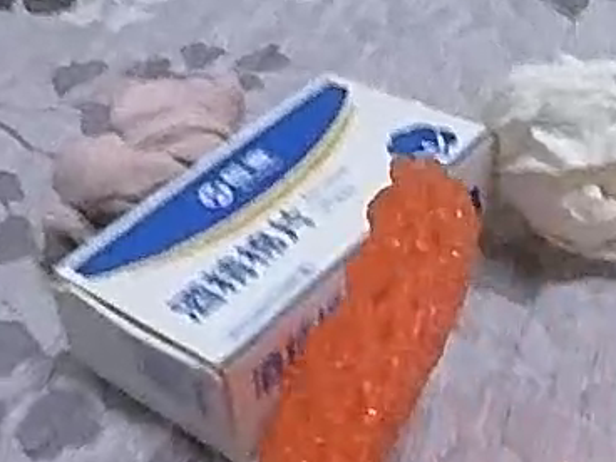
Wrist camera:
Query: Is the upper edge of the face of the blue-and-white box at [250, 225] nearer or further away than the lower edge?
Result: Further away.
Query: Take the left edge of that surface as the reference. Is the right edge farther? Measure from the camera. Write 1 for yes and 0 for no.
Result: 0
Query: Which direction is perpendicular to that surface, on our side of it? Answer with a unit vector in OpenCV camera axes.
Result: x=-0.09, y=-0.77, z=-0.63
